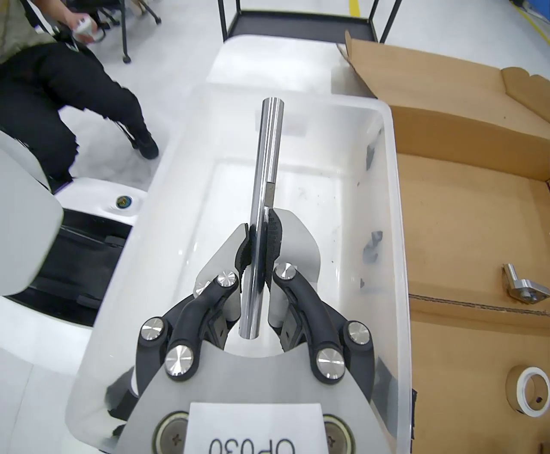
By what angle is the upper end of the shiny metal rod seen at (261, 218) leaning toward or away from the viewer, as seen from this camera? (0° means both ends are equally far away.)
5 degrees away.
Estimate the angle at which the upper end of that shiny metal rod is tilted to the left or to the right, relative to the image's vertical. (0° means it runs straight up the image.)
6 degrees right.
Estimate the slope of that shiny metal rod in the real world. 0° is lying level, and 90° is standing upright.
19 degrees.
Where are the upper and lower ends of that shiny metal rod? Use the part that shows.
(273, 97) and (248, 339)
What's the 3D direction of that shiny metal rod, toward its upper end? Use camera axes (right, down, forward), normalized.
[0.10, -0.99, 0.03]
